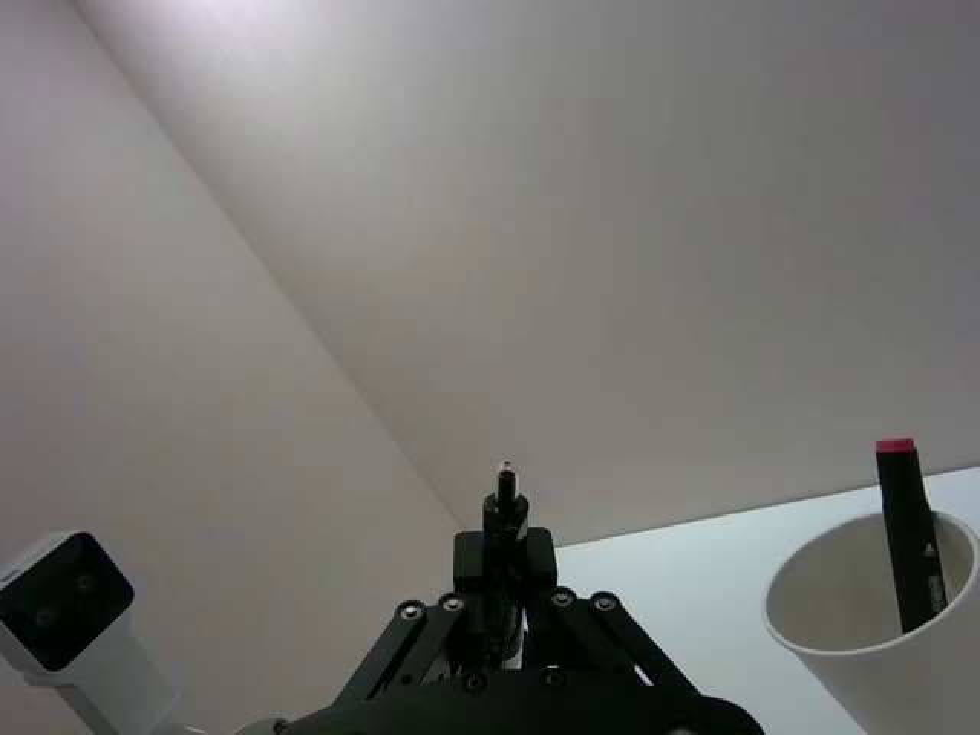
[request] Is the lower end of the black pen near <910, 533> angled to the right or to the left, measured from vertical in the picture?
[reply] To the right
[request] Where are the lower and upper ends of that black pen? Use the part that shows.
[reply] <929, 635> and <894, 439>
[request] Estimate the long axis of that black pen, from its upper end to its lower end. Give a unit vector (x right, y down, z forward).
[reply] (0.10, 0.99, -0.12)
